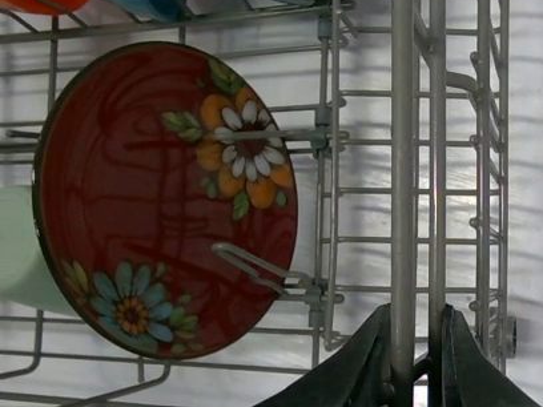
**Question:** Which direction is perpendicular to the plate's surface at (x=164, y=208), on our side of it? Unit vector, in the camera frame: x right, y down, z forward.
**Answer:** [0.64, -0.04, -0.77]

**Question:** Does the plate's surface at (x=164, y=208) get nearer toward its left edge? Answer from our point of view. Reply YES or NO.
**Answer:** YES

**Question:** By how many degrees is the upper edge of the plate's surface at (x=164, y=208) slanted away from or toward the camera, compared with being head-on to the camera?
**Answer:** away by 2°

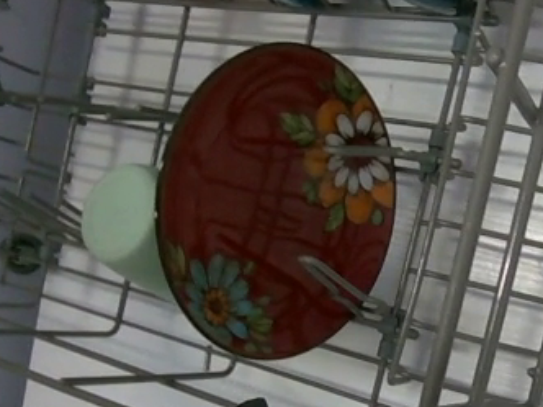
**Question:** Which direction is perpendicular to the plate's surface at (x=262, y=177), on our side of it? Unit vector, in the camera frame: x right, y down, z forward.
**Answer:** [0.64, 0.06, -0.77]

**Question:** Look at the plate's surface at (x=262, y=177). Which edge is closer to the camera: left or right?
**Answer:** left

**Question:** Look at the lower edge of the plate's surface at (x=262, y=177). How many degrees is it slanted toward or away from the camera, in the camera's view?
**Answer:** away by 3°

